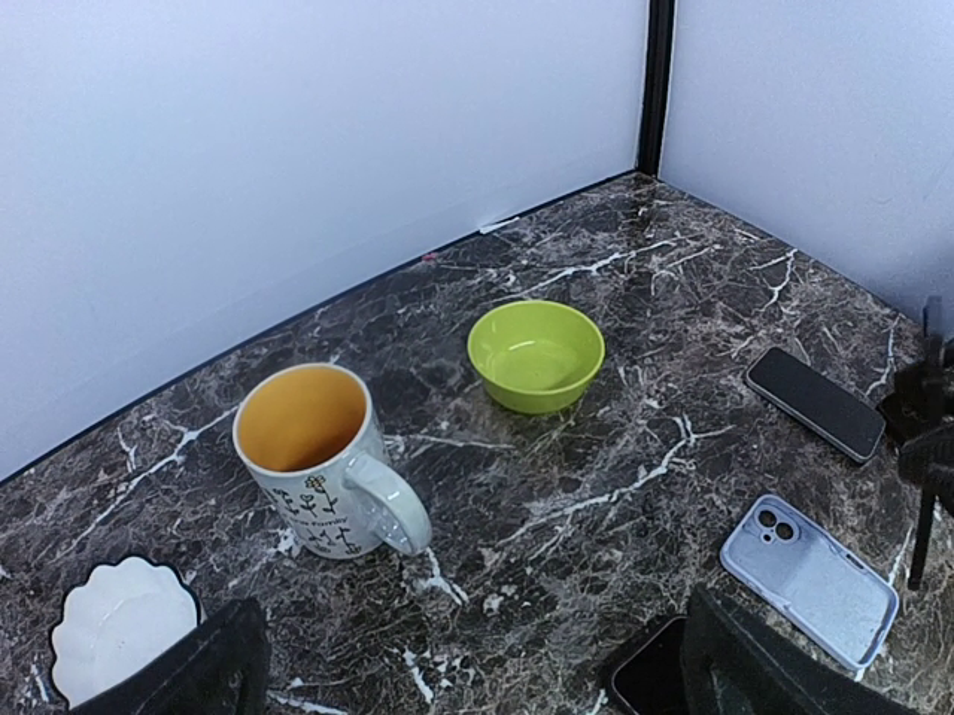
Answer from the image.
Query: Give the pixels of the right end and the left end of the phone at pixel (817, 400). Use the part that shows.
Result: (879, 444) and (754, 359)
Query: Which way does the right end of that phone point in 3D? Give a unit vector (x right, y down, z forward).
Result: [0.62, 0.51, -0.60]
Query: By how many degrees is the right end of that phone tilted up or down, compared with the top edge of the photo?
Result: down by 34°
